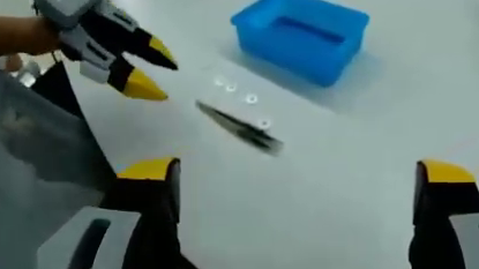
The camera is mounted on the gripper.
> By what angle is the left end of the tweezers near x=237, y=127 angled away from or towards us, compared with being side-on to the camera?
29 deg away from us
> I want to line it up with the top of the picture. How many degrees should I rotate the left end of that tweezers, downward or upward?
Turn it 30 deg downward
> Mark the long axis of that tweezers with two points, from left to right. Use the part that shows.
x=195, y=102 and x=280, y=150
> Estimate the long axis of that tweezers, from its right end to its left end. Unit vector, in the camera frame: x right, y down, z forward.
[-0.77, -0.44, 0.45]
